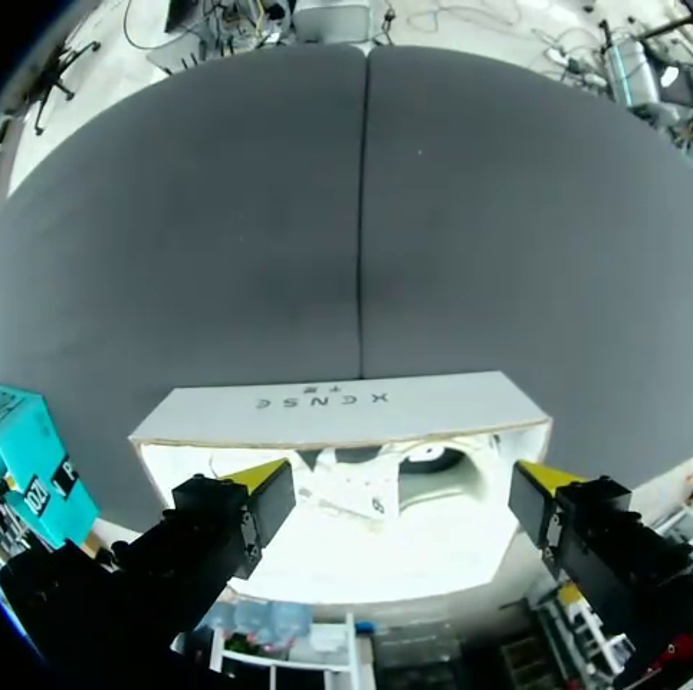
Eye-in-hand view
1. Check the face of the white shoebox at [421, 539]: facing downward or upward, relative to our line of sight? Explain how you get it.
Normal (right, down, forward): [-0.04, 0.32, -0.95]
Result: Downward
